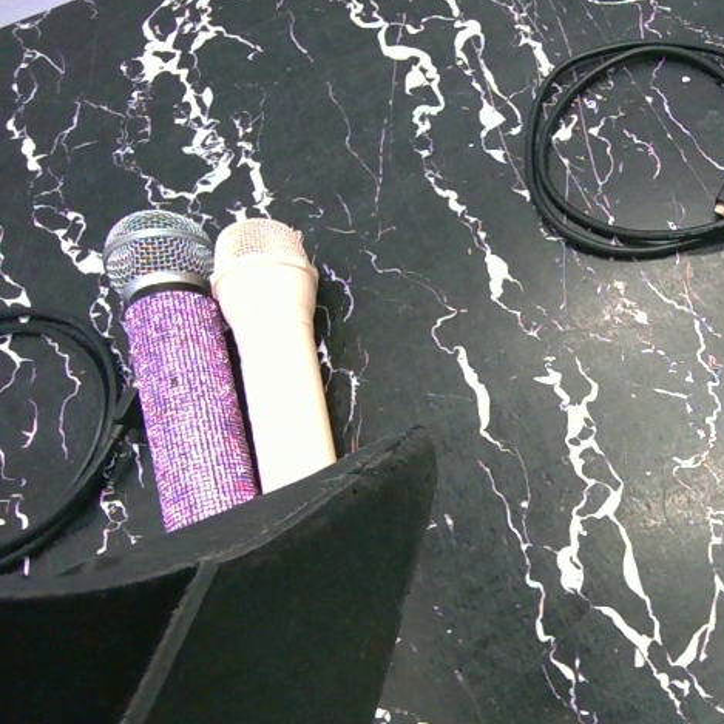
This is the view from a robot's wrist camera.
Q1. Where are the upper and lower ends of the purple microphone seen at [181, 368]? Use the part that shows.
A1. [142, 210] and [219, 518]

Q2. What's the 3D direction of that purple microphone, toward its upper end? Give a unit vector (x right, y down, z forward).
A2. [-0.28, -0.86, 0.43]

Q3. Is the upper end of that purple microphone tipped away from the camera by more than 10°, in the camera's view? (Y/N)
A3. Y

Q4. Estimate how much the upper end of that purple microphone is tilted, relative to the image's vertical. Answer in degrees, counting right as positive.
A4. -14

